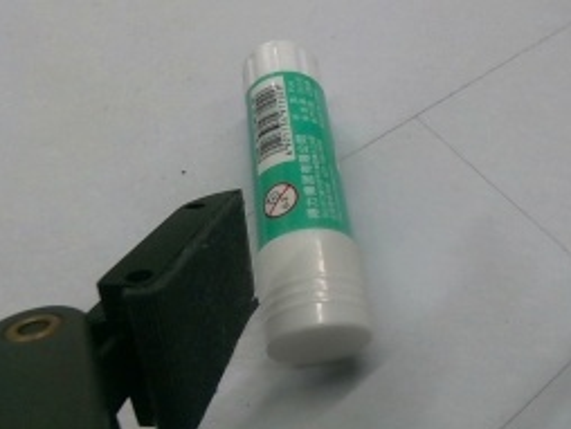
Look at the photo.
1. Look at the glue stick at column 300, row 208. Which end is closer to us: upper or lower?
Lower
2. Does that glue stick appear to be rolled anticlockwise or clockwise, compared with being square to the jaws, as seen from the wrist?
Anticlockwise
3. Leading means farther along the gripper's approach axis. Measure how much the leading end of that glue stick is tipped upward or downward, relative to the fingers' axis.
Up by 46°
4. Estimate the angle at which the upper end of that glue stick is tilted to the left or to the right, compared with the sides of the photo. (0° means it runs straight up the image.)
Left by 8°
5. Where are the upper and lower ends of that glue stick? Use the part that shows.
column 278, row 41 and column 321, row 361
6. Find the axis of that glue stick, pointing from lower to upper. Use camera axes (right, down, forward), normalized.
(-0.09, -0.82, 0.57)
